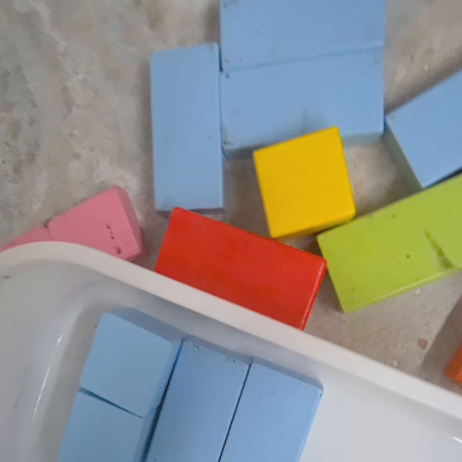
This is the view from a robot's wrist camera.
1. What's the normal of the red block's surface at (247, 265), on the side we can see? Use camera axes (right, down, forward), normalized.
x=-0.14, y=-0.11, z=-0.98
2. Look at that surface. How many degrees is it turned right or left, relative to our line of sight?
left by 6°
